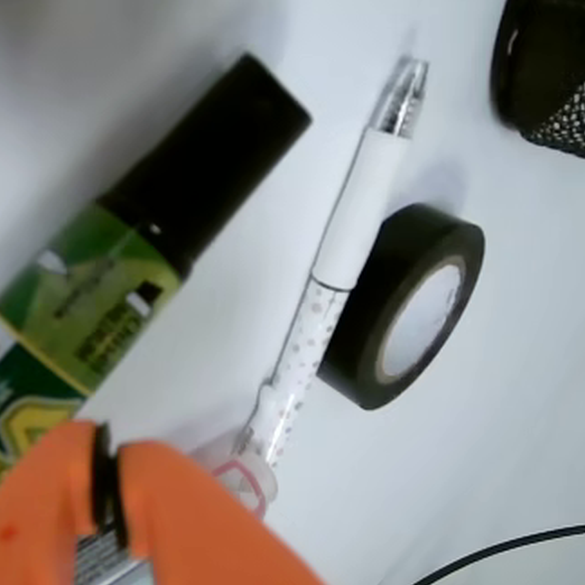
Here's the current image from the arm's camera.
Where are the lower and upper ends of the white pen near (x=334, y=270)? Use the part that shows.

(x=256, y=463) and (x=421, y=61)

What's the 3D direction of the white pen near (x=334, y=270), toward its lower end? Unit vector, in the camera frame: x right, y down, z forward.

(-0.33, 0.88, 0.35)

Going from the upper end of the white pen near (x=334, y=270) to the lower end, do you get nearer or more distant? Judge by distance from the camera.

more distant

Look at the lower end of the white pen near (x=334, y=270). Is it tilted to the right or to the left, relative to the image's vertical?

left

